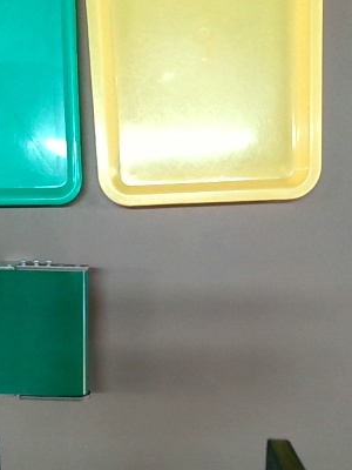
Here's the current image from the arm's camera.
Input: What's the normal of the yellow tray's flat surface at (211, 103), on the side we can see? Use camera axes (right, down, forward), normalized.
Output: x=0.01, y=0.08, z=-1.00
